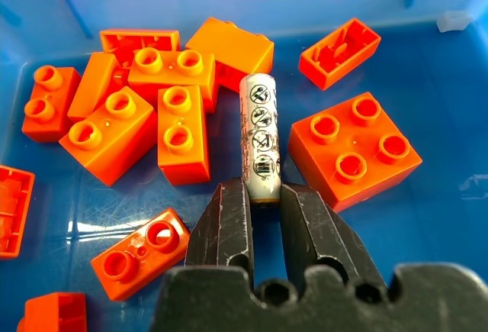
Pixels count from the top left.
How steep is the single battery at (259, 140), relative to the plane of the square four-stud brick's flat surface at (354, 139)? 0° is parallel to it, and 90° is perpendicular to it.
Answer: 8°
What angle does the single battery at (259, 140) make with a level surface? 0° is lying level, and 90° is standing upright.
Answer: 4°
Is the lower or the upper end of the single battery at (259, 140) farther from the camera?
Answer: Upper
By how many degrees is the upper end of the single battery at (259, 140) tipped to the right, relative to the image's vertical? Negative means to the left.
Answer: -3
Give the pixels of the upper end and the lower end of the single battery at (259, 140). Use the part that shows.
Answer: (255, 73) and (263, 203)
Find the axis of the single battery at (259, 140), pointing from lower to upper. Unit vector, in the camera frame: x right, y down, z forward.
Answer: [-0.04, -0.93, 0.36]
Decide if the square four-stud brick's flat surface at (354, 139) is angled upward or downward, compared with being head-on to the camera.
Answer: Up
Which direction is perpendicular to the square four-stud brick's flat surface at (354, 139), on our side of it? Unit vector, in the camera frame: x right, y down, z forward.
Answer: [0.02, -0.49, -0.87]
